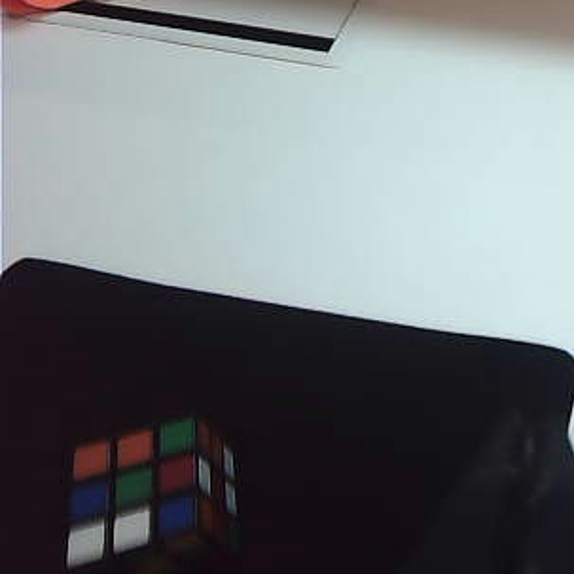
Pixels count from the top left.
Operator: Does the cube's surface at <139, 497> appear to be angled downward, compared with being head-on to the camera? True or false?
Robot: false
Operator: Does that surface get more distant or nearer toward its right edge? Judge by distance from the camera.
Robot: nearer
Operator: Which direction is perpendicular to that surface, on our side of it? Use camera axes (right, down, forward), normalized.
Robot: x=-0.27, y=-0.48, z=-0.83
